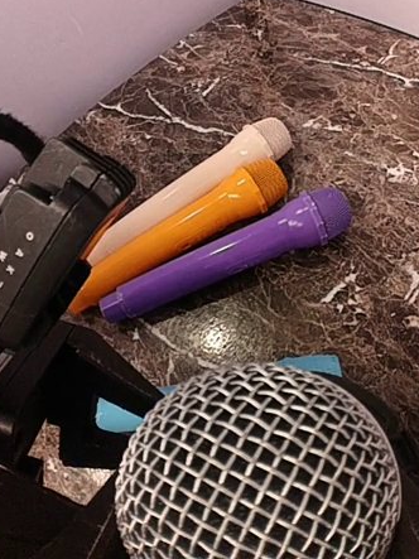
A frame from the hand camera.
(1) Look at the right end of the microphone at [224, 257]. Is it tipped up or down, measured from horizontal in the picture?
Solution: Up
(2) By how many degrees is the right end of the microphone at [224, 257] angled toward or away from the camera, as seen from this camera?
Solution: 5° toward the camera
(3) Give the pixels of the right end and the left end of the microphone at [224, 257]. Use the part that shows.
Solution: [347, 202] and [102, 312]
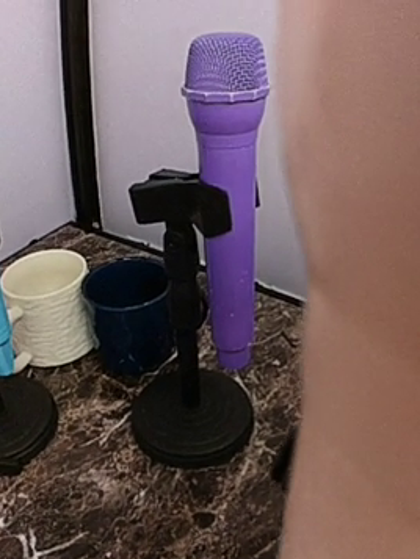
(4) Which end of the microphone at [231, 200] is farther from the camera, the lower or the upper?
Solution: The lower end
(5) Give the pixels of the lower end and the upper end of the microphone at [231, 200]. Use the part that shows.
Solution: [236, 368] and [230, 33]
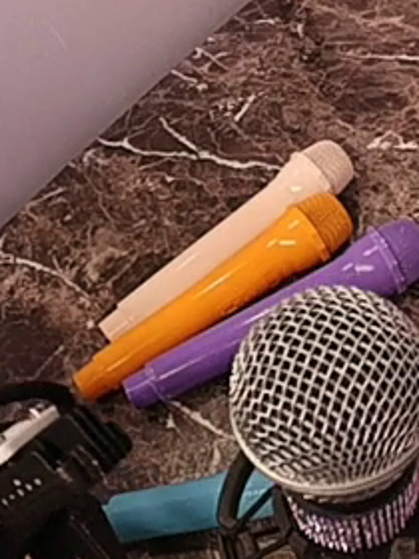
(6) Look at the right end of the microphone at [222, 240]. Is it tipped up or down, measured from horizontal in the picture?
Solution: Up
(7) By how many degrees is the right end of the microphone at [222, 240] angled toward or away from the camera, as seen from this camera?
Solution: 4° away from the camera
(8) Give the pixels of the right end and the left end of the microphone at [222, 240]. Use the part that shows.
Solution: [341, 147] and [103, 332]
